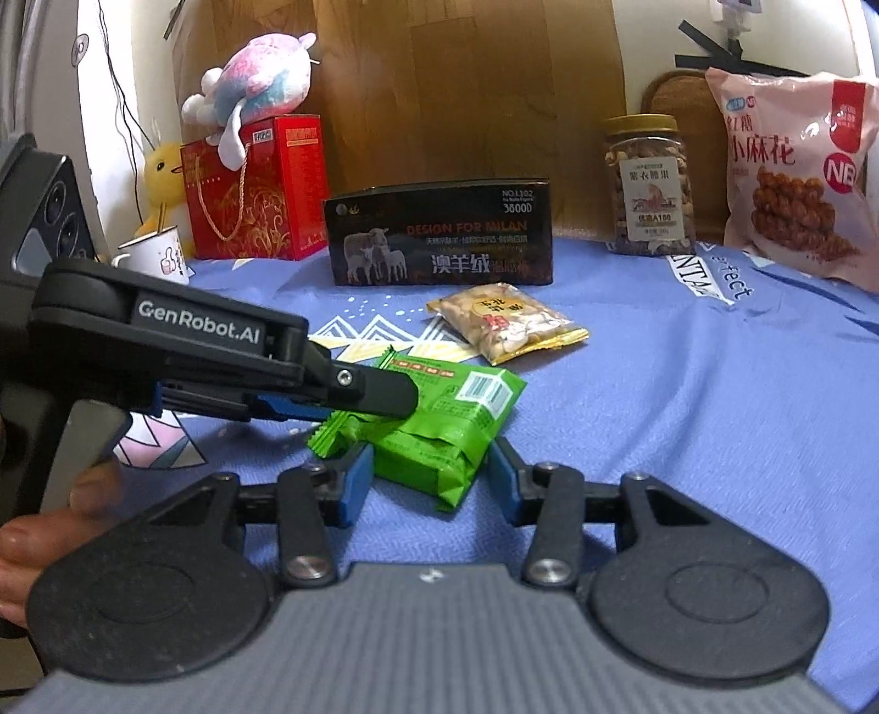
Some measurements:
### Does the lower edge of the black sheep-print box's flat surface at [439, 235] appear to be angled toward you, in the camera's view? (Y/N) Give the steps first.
Normal (right, down, forward): [-0.25, 0.46, -0.85]
Result: N

